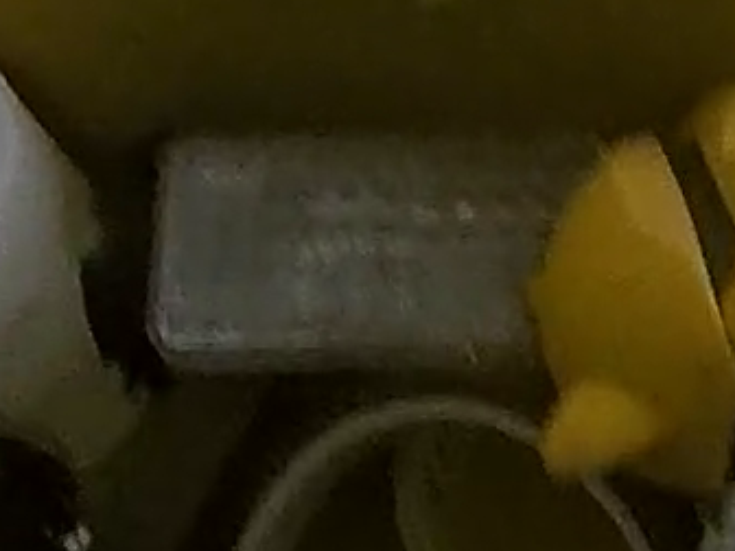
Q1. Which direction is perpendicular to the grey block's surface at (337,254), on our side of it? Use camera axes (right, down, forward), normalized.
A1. [-0.25, -0.32, -0.91]

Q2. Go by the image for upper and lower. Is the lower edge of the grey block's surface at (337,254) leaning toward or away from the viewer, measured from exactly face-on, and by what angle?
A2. Toward the viewer by 20 degrees.

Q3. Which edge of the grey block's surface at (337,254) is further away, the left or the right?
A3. The left edge.

